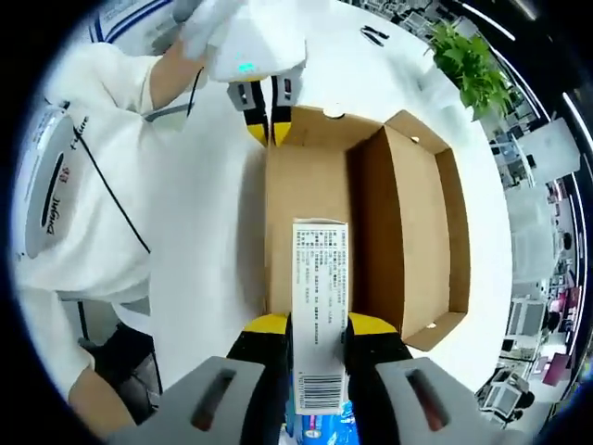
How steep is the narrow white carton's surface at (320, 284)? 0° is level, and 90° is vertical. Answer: 13 deg.
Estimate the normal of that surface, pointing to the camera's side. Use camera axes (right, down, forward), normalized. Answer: (-0.01, -0.12, -0.99)
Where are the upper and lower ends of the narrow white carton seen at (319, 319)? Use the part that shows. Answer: (320, 220) and (316, 415)
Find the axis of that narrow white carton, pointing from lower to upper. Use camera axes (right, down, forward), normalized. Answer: (0.02, -0.99, 0.17)
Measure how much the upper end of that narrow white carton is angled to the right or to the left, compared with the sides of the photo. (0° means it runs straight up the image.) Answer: 1 deg right.
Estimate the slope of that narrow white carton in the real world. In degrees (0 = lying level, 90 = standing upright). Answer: 2 deg.
